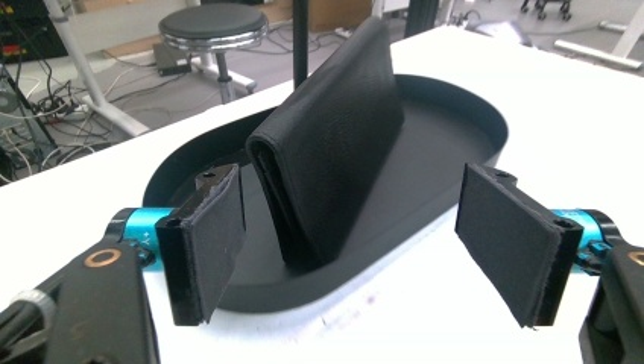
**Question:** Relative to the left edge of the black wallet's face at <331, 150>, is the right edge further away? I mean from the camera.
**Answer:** yes

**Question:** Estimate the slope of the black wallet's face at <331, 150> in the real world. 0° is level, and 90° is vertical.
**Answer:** 74°

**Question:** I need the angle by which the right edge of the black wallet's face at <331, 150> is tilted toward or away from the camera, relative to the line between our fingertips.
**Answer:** 61° away from the camera

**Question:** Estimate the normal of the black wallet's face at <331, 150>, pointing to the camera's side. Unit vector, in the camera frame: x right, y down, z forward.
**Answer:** x=0.87, y=0.07, z=-0.48

